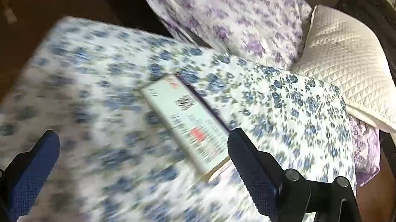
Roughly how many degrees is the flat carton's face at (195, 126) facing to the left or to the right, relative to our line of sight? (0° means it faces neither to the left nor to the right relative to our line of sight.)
Right by 7 degrees
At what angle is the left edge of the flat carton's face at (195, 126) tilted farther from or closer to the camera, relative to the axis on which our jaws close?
Farther by 6 degrees
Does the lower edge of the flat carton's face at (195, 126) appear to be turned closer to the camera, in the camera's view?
Yes
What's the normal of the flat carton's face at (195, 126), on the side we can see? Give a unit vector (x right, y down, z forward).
x=0.13, y=-0.41, z=-0.90
